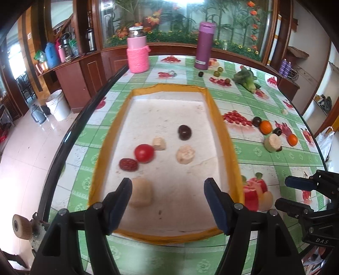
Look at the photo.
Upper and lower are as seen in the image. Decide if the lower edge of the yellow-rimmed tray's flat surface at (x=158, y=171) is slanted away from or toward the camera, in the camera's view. Toward.
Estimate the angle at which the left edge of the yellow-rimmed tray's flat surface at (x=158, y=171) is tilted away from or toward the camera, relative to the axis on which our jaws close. 1 deg toward.
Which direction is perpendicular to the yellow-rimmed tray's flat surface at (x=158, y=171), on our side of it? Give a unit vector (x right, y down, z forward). [0.04, -0.64, -0.76]
